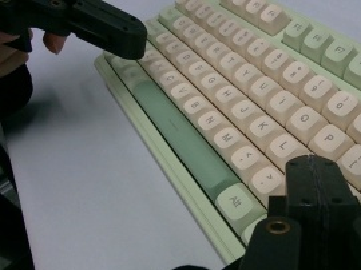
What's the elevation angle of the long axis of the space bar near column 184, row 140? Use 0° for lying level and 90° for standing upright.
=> 1°
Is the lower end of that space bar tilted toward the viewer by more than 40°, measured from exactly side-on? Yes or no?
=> yes
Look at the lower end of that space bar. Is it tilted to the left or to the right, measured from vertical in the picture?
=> to the right
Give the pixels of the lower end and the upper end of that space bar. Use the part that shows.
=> column 225, row 191 and column 140, row 82
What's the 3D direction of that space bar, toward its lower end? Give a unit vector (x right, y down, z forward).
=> x=0.40, y=0.55, z=-0.73
